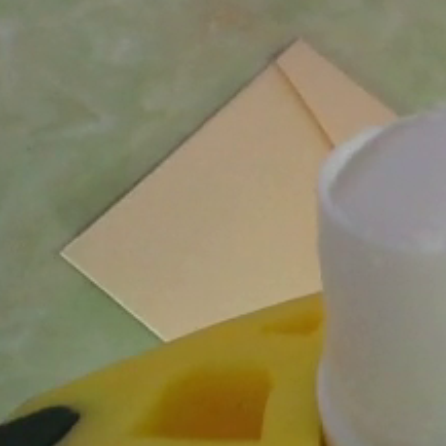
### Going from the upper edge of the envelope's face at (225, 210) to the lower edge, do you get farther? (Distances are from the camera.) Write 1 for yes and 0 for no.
0

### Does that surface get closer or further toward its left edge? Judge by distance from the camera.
closer

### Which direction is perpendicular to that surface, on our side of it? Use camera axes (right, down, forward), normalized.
[0.13, -0.38, -0.91]

